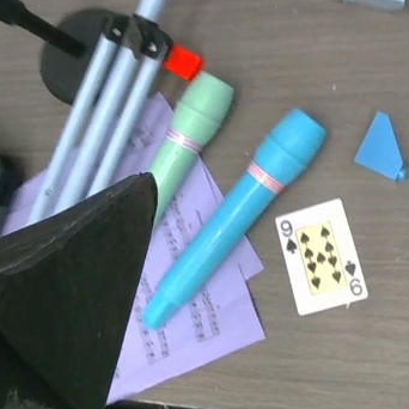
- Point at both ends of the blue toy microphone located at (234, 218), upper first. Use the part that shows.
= (315, 120) and (144, 325)
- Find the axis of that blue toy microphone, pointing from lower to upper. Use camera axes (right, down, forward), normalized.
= [0.61, -0.74, -0.28]
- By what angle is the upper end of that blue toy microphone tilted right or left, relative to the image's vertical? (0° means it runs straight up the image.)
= right by 40 degrees
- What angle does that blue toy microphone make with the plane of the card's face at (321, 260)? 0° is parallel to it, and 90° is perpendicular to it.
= 5 degrees
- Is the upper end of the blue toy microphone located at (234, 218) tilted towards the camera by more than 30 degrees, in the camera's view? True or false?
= false
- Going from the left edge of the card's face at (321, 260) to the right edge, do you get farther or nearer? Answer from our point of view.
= nearer
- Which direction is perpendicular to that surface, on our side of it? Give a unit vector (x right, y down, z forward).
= [-0.40, -0.11, -0.91]
